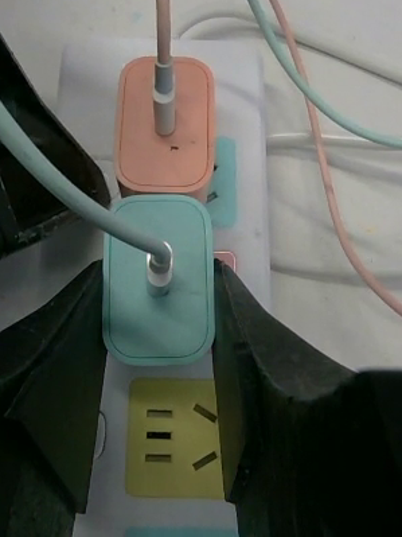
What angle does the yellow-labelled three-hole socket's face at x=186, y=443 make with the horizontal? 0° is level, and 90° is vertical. 4°
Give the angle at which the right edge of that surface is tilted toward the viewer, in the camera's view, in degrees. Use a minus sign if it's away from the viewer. -5
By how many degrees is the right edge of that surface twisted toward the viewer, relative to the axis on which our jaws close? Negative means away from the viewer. -5
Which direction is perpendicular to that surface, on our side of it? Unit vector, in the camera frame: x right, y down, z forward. x=0.12, y=-0.15, z=-0.98
